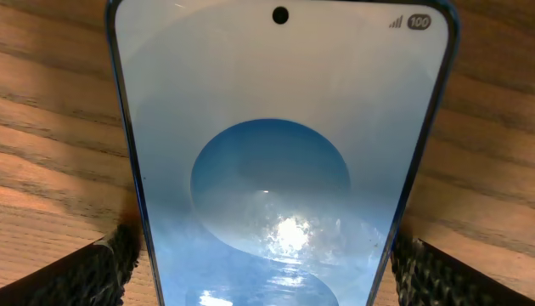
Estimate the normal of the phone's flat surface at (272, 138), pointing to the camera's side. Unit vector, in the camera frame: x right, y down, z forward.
[-0.03, 0.45, -0.89]

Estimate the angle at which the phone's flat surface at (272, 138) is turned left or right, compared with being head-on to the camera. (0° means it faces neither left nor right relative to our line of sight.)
left by 1 deg

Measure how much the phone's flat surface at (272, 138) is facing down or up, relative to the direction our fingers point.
down by 1 deg

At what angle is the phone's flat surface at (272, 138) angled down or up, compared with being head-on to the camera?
down by 24 deg

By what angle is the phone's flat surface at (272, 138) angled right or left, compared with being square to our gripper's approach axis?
left by 2 deg

